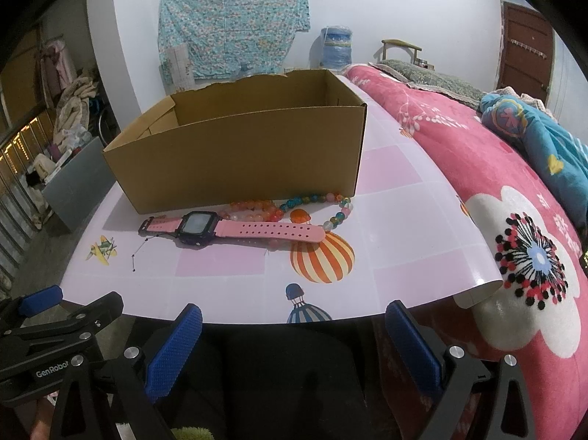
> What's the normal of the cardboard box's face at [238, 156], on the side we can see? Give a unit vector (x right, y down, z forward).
x=0.01, y=0.76, z=-0.65
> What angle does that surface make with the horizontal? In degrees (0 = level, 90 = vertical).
89 deg.
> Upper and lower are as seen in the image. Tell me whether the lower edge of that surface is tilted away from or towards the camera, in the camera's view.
Away.
